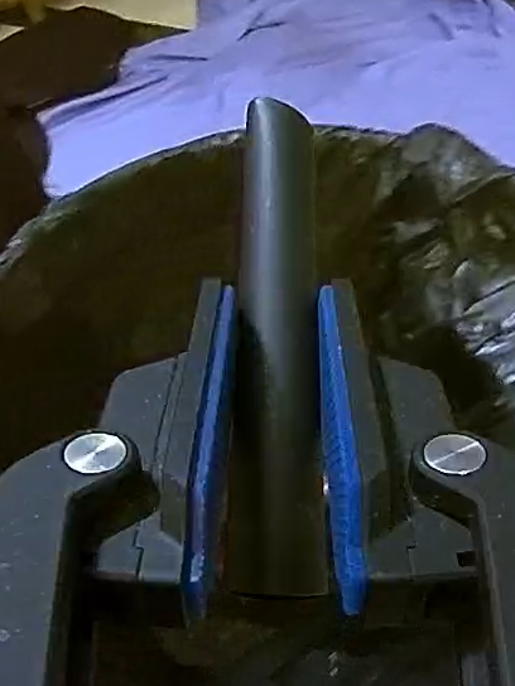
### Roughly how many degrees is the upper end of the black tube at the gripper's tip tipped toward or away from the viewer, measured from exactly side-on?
29° away from the viewer

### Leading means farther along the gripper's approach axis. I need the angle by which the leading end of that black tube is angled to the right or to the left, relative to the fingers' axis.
0°

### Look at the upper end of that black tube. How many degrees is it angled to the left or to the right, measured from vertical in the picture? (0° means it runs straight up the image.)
0°

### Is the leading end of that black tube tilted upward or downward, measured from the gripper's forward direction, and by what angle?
32° upward

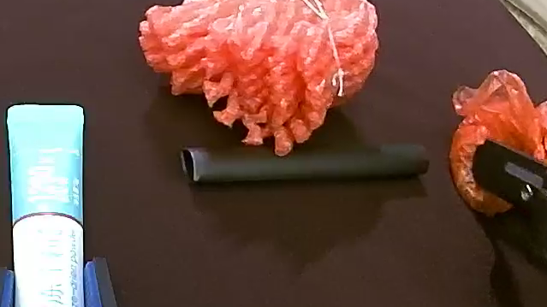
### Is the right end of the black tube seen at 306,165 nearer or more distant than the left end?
more distant

